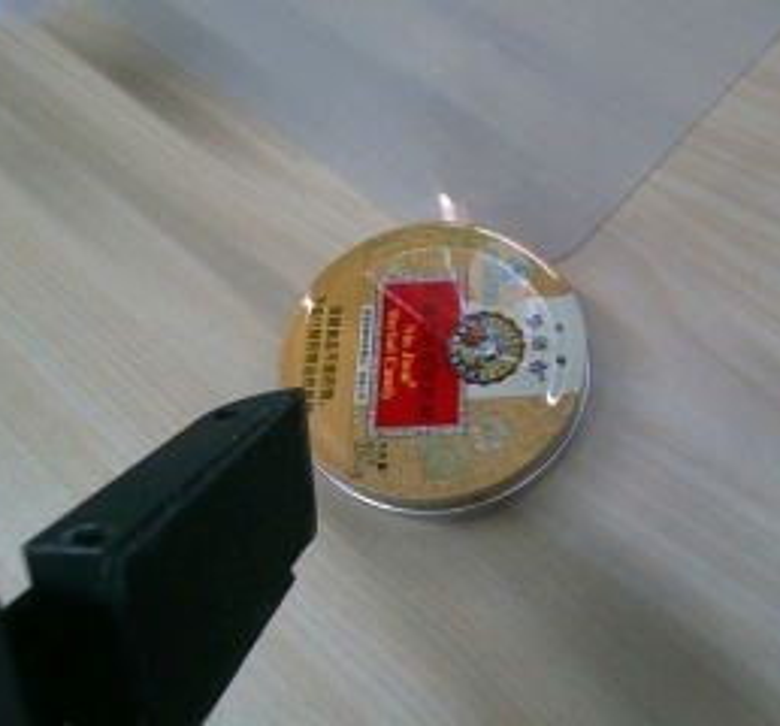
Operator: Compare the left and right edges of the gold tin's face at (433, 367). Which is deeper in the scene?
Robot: The left edge.
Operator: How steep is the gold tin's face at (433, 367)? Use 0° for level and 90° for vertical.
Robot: 1°.
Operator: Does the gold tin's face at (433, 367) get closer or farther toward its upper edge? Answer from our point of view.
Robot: Farther.
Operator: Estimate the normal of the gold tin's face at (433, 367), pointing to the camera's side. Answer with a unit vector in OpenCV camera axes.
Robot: x=-0.22, y=-0.41, z=-0.88
